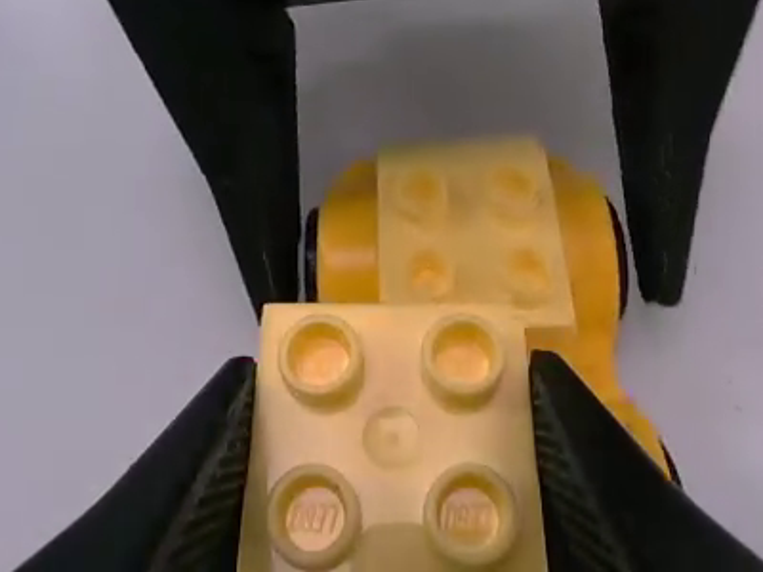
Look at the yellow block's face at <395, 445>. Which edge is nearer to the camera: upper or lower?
lower
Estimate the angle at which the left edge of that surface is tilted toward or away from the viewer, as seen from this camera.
0°
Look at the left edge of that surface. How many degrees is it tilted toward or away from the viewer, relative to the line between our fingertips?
0°
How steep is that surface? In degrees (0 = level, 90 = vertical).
4°
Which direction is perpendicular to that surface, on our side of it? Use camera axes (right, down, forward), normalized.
(-0.02, -0.37, -0.93)
